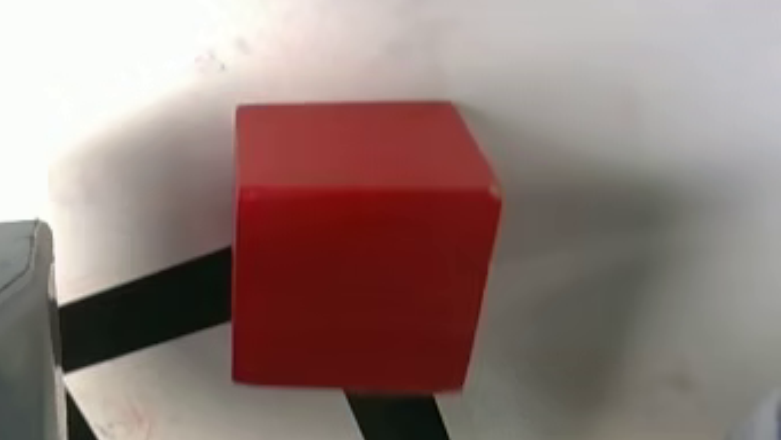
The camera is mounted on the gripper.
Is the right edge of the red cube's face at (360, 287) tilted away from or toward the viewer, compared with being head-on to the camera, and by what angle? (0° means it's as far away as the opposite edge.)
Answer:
5 degrees away
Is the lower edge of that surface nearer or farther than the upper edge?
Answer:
farther
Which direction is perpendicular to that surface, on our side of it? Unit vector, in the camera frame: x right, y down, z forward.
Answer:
[0.11, 0.44, -0.89]
